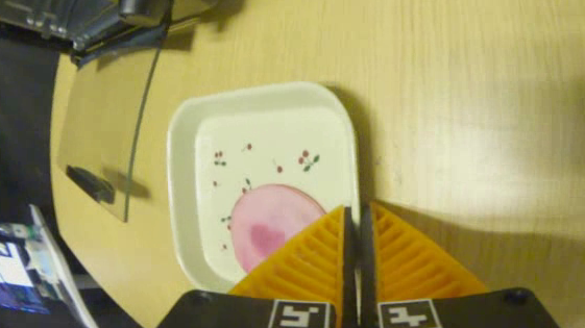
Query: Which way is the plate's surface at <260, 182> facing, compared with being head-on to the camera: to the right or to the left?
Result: left
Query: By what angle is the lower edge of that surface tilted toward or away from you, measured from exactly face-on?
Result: 5° away
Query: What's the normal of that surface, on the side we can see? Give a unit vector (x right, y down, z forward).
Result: (-0.63, 0.02, -0.78)
